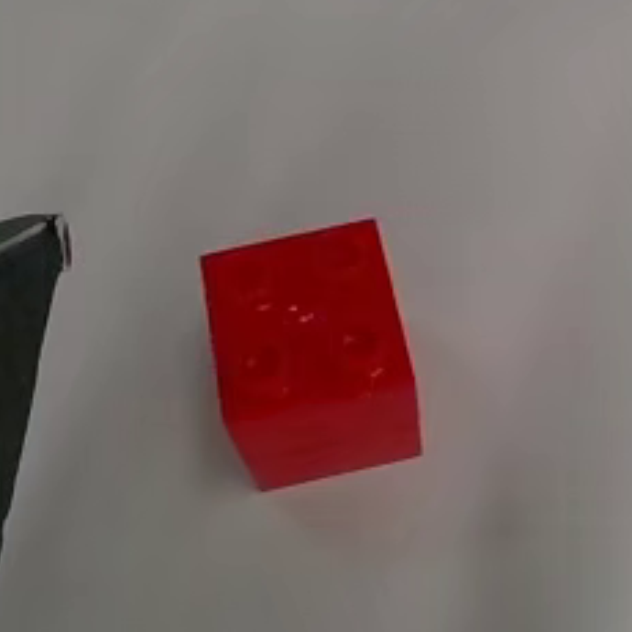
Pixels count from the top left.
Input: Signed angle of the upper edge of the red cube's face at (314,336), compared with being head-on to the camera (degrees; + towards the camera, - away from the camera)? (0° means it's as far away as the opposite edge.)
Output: -21
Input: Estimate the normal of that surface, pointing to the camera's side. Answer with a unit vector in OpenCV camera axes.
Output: x=-0.11, y=-0.37, z=-0.92
